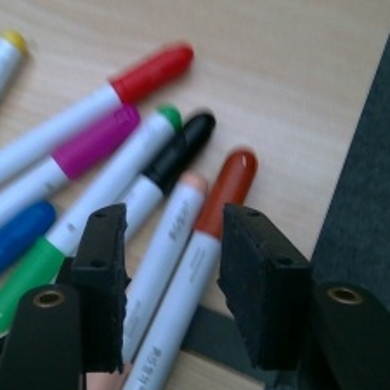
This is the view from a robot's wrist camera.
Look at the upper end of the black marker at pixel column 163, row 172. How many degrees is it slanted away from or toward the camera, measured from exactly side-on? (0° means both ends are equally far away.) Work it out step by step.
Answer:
Ends: upper column 210, row 114; lower column 117, row 228
Axis, lower to upper (right, down, forward): [0.60, -0.76, 0.24]
Result: Away by 14 degrees
